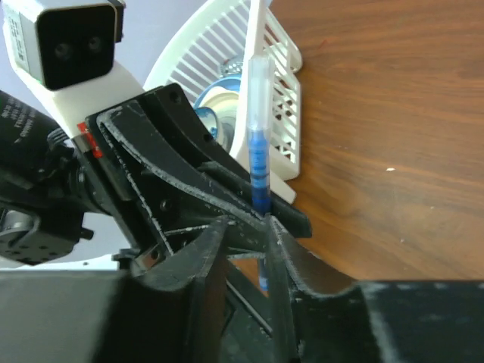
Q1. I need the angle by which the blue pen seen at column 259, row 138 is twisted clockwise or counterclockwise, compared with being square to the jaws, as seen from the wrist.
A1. counterclockwise by 2 degrees

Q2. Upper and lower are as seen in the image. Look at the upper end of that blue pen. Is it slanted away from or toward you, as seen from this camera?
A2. toward me

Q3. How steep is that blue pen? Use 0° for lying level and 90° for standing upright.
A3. 41 degrees

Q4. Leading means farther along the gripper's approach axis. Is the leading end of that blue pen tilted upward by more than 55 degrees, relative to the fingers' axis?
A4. yes

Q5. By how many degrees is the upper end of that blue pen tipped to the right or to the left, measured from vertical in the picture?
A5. 0 degrees

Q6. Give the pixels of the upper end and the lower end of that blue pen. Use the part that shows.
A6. column 259, row 55 and column 260, row 215

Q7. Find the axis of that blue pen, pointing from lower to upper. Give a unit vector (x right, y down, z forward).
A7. x=-0.04, y=-0.85, z=-0.52

